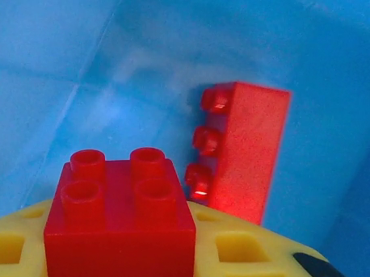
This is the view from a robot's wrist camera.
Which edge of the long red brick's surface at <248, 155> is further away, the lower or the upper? The lower edge
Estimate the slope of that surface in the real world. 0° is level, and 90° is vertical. 1 degree
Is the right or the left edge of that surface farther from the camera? The right edge
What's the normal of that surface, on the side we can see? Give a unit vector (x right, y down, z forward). (0.14, 0.15, -0.98)
